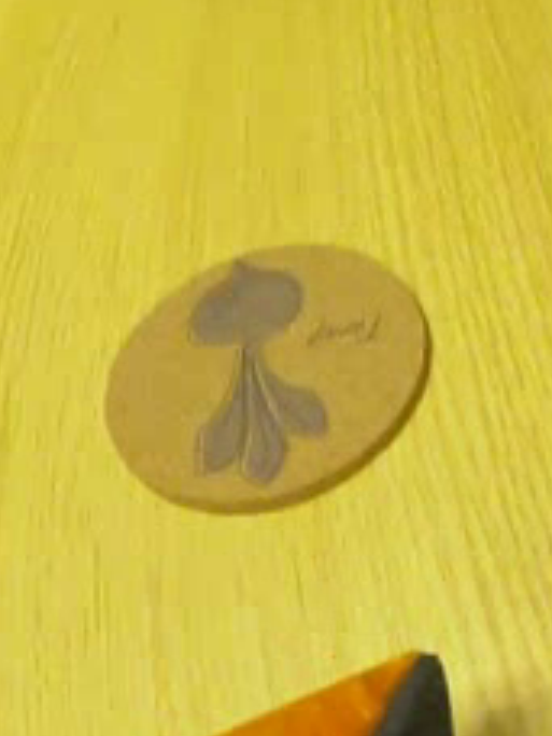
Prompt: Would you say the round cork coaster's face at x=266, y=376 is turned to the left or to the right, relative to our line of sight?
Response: Left

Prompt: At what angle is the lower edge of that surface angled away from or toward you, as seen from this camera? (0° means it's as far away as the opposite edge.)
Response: Toward by 41 degrees

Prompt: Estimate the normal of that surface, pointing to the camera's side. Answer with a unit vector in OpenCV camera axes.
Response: x=-0.28, y=-0.63, z=-0.72

